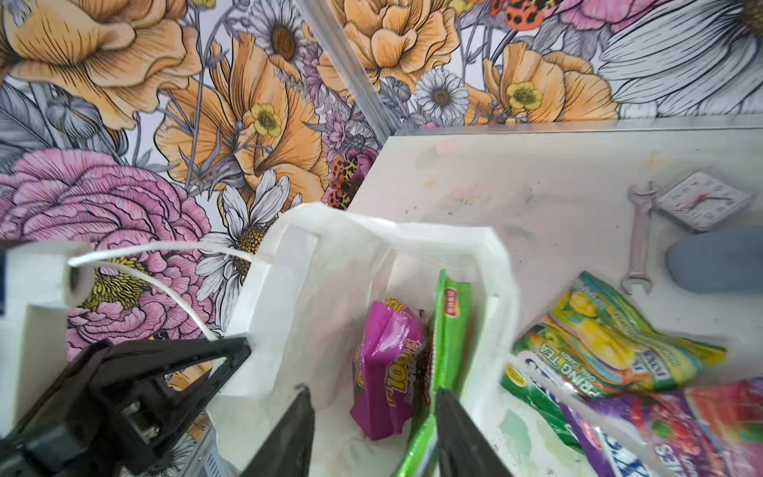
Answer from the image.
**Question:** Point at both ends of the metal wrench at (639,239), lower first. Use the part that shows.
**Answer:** (634,294) and (645,182)

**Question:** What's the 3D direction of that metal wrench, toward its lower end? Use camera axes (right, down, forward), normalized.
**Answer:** (-0.37, 0.86, -0.34)

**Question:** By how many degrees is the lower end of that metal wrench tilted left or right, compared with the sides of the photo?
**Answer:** left by 6°

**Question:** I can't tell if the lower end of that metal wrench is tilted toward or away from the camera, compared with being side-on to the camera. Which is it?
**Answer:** toward the camera

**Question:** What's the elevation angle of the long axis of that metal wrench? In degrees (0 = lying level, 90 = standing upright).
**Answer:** 0°

